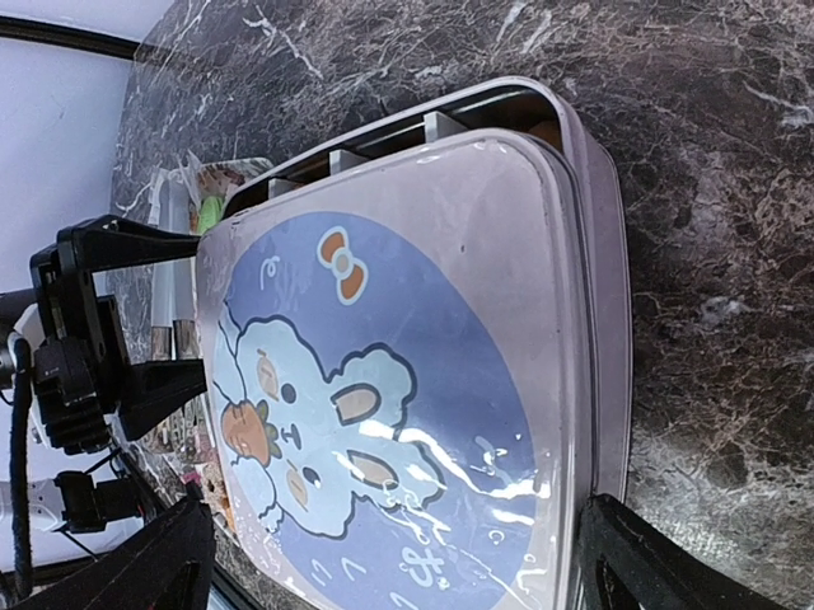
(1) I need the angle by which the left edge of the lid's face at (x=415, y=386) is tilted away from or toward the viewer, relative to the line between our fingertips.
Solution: 40 deg away
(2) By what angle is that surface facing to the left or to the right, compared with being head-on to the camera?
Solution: 39 deg left
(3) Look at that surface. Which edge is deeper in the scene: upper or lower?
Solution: lower
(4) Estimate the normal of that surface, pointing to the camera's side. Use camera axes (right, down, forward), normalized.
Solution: x=-0.63, y=0.07, z=-0.77
